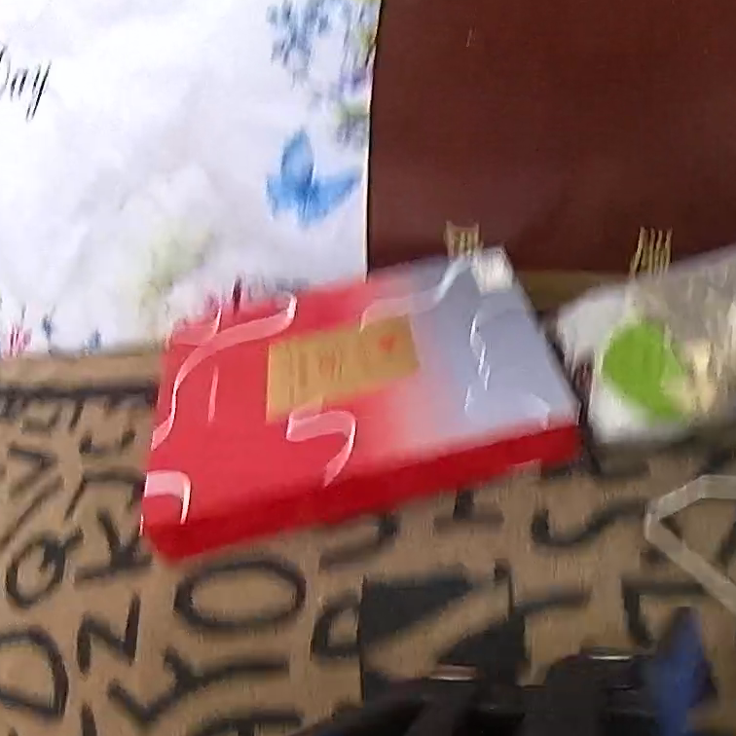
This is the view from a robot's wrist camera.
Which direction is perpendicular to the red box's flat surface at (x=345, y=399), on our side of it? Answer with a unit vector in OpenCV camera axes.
x=-0.19, y=-0.77, z=-0.60
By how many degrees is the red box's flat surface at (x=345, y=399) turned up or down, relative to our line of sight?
50 deg up
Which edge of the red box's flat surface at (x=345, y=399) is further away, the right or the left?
Left
